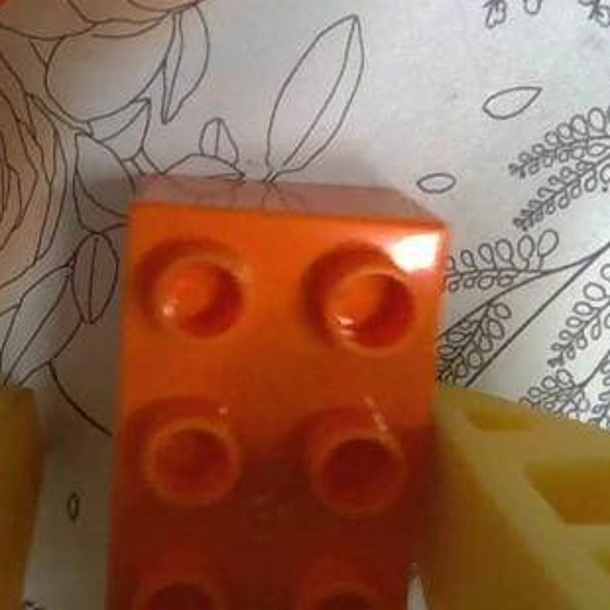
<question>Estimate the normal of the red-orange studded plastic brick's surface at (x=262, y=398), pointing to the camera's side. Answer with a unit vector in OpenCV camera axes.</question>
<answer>x=0.16, y=0.35, z=-0.92</answer>
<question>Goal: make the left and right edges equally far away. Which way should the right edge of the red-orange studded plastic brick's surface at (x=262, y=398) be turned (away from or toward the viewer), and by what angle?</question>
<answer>turn it toward the viewer by 7°</answer>
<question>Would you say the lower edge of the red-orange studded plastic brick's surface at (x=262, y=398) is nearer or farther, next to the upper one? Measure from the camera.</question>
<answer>farther</answer>
